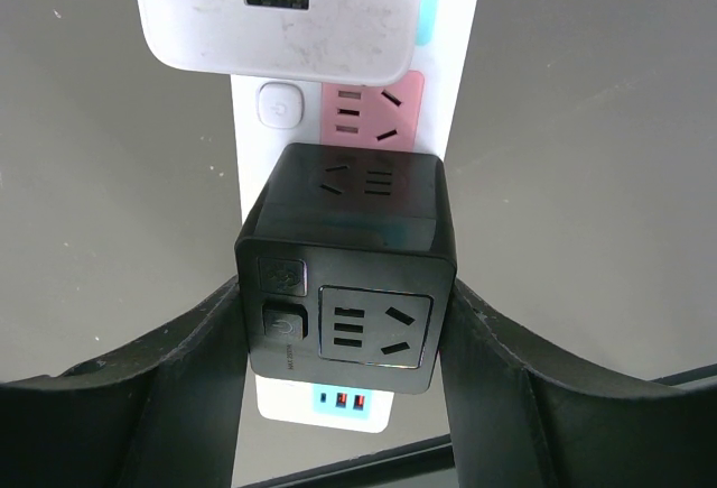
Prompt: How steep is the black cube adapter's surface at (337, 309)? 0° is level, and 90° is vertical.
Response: 3 degrees

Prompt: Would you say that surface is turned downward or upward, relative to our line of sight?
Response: downward

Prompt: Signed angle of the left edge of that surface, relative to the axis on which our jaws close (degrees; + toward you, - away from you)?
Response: -4

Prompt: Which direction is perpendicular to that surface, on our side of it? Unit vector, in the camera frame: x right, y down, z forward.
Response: x=-0.07, y=0.59, z=-0.81

